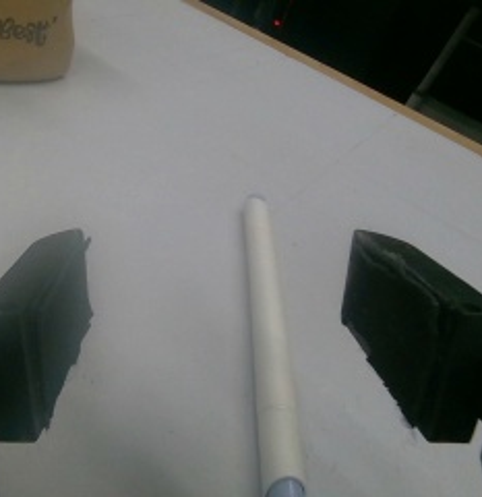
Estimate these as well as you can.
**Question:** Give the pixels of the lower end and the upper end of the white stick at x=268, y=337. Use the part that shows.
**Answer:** x=285, y=496 and x=253, y=197

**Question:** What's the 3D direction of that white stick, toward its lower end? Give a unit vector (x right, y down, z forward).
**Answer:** x=0.04, y=0.66, z=-0.75

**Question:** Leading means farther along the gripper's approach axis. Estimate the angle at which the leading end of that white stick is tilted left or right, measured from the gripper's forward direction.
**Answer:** 4 degrees right.

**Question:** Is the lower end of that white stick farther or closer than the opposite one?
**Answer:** Closer.

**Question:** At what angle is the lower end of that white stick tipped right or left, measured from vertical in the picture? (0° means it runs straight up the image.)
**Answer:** 6 degrees right.

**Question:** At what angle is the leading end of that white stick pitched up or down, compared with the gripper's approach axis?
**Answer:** 23 degrees up.

